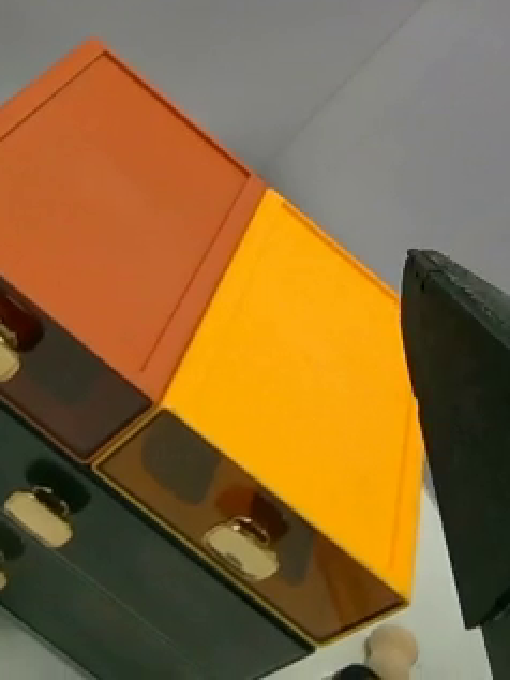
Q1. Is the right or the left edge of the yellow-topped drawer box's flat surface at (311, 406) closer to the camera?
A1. The left edge.

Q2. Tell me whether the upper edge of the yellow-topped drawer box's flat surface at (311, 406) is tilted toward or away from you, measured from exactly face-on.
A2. Away from me.

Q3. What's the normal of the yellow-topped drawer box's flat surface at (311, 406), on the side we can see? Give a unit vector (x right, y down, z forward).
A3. [0.61, -0.53, -0.59]

